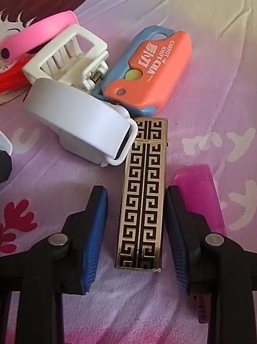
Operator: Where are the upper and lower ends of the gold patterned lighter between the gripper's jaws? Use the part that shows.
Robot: [151, 117] and [134, 269]
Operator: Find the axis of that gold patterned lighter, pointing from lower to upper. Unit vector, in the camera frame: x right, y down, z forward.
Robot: [0.12, -0.93, 0.33]
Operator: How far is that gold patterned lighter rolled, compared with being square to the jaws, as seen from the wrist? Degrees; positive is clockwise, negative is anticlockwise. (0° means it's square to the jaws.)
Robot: 9
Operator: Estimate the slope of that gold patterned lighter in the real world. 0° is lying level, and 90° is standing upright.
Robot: 2°
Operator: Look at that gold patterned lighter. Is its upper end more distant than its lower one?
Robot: yes
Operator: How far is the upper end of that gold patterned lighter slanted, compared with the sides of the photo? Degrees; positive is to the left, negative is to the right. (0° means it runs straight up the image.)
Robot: -6
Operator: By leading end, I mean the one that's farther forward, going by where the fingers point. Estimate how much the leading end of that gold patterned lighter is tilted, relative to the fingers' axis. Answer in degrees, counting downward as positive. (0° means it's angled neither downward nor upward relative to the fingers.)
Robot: -46
